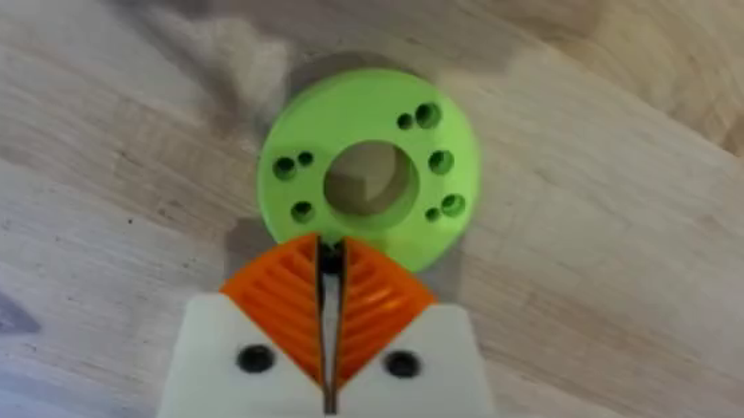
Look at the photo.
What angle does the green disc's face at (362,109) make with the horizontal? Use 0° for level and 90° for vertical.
1 deg
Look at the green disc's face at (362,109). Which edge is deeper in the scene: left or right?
right
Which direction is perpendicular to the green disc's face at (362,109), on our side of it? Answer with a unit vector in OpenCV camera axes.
[0.17, 0.26, -0.95]
